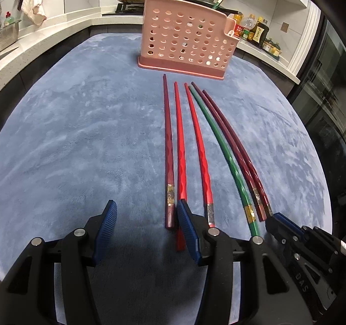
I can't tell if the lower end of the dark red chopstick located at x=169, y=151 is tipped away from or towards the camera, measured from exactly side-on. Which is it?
Towards

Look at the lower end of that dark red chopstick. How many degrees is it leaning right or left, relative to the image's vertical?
2° right

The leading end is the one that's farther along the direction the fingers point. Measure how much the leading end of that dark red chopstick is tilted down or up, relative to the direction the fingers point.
45° up

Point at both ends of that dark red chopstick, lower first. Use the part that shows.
x=170, y=228 and x=164, y=74

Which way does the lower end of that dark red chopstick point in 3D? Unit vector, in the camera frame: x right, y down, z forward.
x=0.04, y=0.87, z=-0.50

